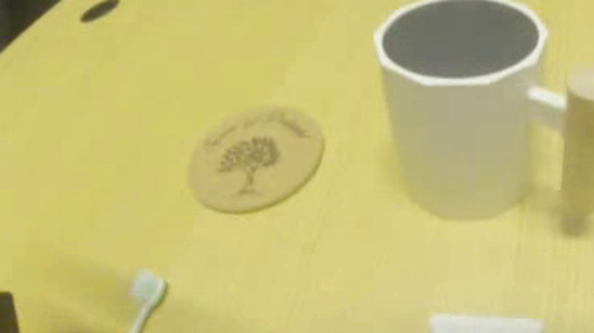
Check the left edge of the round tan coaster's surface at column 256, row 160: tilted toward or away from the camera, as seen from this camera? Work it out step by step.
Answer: Normal (right, down, forward): [-0.26, -0.67, -0.69]
Result: Away.
